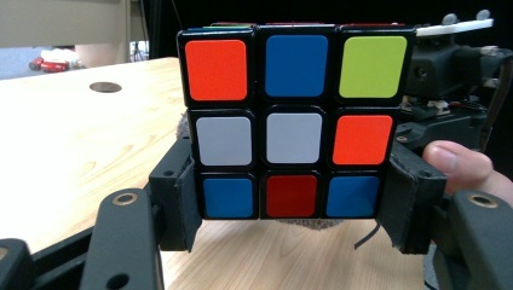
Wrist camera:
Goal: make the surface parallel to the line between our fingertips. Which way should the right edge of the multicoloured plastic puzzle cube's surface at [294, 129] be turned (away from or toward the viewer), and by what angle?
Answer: turn it 1° away from the viewer
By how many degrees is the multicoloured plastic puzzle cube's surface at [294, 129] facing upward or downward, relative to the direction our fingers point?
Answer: 5° down
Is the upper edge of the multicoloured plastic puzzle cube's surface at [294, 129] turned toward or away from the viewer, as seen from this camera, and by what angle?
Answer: 20° toward
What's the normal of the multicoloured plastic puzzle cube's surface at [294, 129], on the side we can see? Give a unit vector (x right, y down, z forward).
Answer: [-0.02, 0.40, -0.92]
